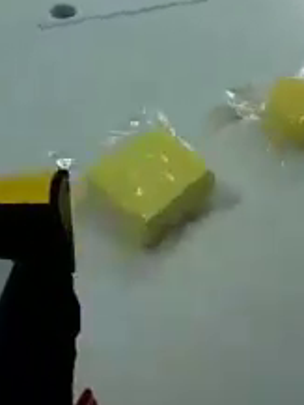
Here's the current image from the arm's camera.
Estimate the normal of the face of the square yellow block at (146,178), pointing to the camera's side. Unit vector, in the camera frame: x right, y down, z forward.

[0.02, -0.56, -0.83]

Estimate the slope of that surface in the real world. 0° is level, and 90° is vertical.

0 degrees.

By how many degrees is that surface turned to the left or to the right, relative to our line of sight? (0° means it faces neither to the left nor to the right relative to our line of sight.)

To the right by 1 degree.

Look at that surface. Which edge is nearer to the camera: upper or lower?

The lower edge.

